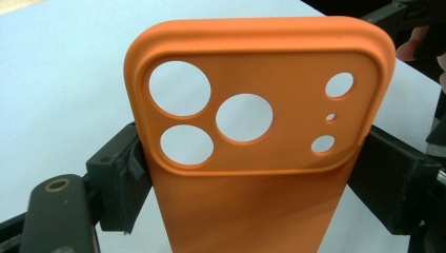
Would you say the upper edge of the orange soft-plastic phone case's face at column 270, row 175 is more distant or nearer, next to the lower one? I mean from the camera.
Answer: Nearer.
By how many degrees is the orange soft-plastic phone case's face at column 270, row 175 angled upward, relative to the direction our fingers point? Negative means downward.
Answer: -13
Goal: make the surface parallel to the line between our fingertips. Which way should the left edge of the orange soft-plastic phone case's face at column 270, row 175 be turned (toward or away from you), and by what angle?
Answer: 0 deg.
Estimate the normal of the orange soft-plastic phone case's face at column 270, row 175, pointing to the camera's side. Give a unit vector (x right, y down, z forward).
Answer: (0.00, 0.51, -0.86)
